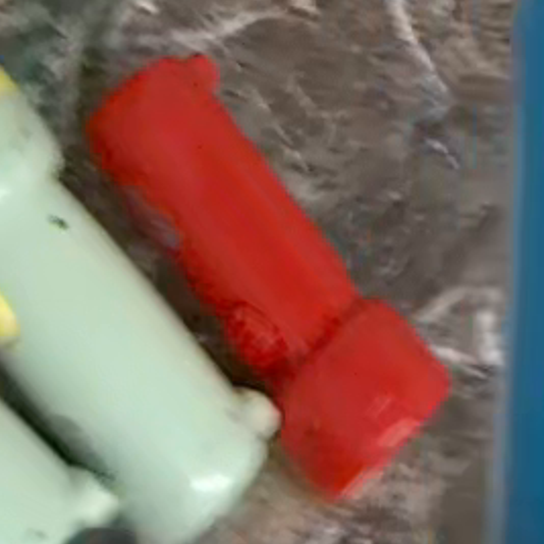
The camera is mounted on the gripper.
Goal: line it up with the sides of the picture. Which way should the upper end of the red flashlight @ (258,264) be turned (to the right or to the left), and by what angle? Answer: Turn it to the right by 37°.
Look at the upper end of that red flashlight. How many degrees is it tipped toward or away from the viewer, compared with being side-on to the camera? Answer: Away from the viewer by 4°.
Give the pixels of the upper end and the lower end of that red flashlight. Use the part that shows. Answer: (120,83) and (399,449)
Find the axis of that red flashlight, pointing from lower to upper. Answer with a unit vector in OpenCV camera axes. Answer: [-0.64, -0.76, 0.07]
